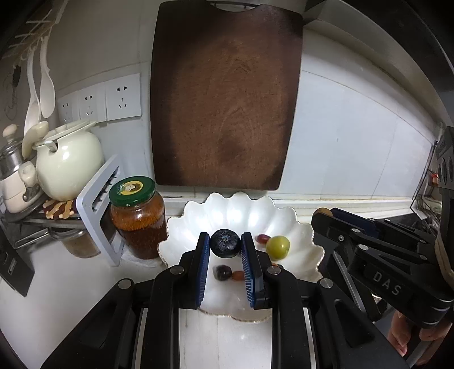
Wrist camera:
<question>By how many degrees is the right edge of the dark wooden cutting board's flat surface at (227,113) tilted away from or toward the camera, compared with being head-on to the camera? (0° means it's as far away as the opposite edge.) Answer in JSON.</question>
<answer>{"direction": "away", "degrees": 3}</answer>
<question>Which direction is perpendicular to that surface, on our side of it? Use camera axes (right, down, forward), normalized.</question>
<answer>[0.05, 0.50, -0.87]</answer>
